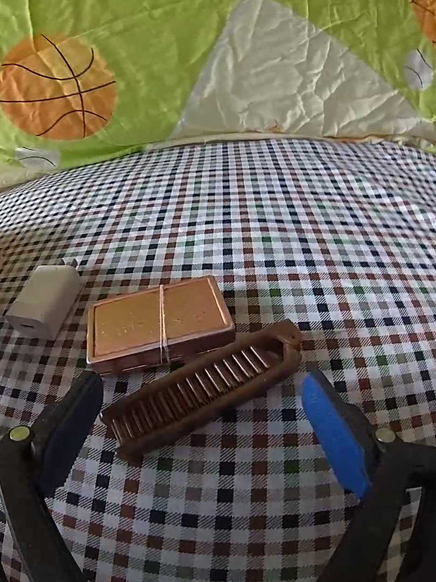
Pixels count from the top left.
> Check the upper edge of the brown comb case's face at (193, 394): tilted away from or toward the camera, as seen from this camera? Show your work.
Normal (right, down, forward): (-0.08, -0.63, -0.77)
Result: Away from the camera.
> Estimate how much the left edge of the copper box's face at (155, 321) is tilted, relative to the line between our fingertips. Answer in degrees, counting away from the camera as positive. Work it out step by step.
Normal (right, down, forward): (-0.07, -0.70, -0.71)
Line between the fingertips: (1.00, 0.00, 0.06)
Result: 7
